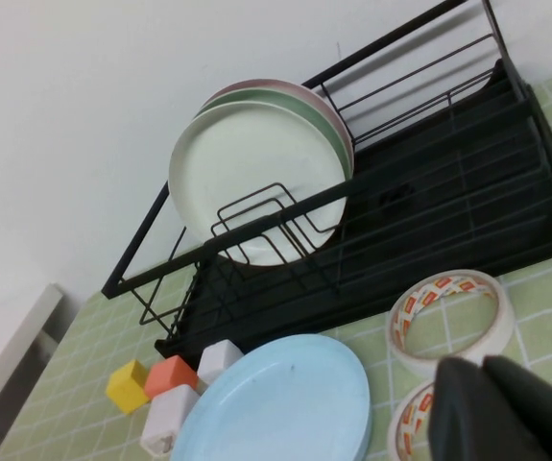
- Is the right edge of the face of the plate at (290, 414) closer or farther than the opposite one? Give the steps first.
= Normal (right, down, forward): (-0.53, -0.72, -0.46)
Result: Closer
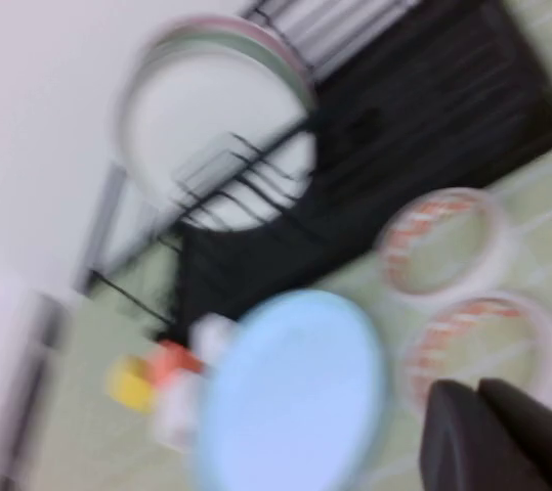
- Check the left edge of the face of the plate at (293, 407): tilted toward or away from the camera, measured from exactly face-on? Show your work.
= Normal (right, down, forward): (-0.67, -0.52, -0.53)
Result: Away from the camera
